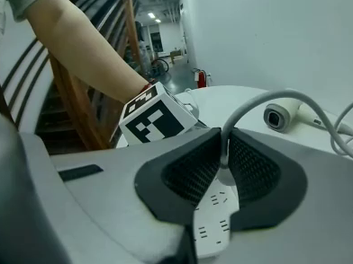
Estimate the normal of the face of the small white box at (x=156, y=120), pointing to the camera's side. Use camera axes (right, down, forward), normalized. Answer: [0.22, 0.47, -0.85]
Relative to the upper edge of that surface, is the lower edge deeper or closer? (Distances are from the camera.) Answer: Deeper
